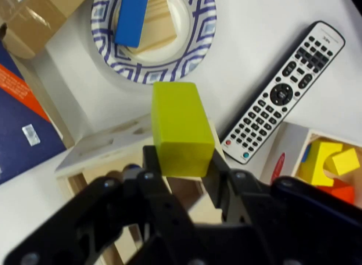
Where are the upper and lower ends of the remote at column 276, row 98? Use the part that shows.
column 332, row 26 and column 231, row 157
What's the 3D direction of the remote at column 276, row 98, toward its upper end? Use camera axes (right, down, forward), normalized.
(0.57, -0.82, -0.09)
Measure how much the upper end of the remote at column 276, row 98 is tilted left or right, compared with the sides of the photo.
Right by 38°.
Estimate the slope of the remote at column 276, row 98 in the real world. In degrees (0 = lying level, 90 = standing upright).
1°.
